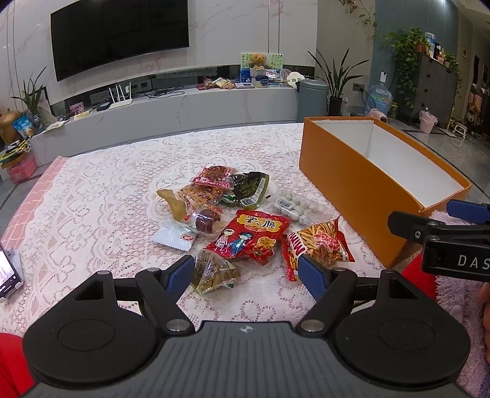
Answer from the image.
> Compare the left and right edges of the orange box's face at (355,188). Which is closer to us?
right
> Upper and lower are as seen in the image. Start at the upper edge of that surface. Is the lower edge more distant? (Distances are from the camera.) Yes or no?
yes
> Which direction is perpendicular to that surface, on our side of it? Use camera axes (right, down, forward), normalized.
[-0.95, 0.19, -0.24]
